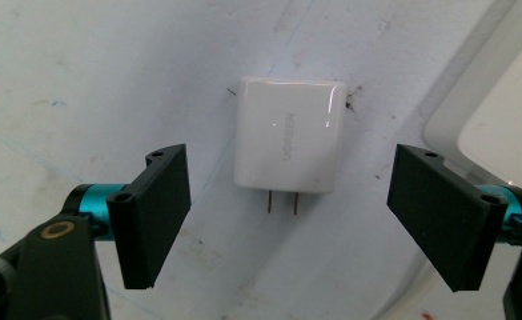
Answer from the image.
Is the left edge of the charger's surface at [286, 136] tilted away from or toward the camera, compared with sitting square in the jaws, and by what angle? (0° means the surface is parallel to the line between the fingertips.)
Away by 4 degrees.
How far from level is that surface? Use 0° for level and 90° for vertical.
1 degree.
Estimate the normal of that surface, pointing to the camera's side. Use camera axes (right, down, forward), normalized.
x=-0.08, y=0.21, z=-0.97
